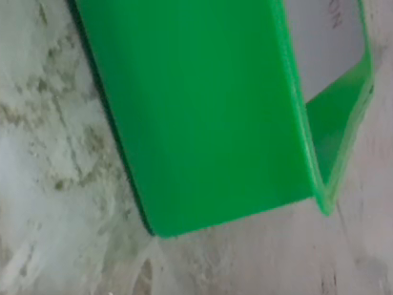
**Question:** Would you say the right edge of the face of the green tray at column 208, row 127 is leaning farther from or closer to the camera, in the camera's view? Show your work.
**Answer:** Normal (right, down, forward): x=-0.38, y=0.39, z=-0.84
Result: closer

